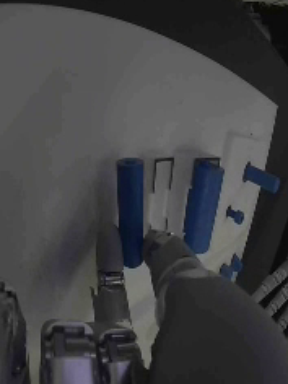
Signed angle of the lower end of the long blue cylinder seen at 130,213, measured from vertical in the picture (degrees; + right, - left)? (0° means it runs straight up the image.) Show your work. Ends: lower 133,267; upper 128,158
Result: 3
